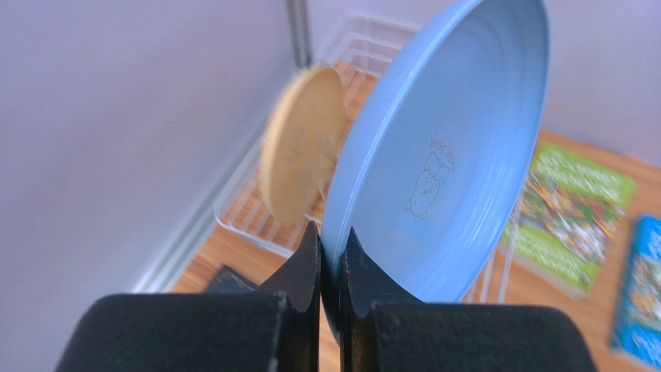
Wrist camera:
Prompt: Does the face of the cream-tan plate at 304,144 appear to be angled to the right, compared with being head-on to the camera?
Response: Yes

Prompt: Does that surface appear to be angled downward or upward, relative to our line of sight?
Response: Downward

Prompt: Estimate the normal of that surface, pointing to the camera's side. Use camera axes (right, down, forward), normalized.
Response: [0.90, 0.33, -0.29]

